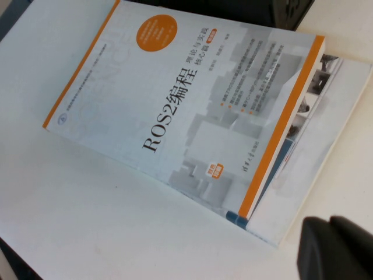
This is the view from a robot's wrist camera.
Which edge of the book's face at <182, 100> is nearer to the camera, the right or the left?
right
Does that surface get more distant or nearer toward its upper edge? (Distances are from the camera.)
more distant
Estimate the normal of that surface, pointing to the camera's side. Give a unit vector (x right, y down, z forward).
[-0.31, -0.35, -0.88]
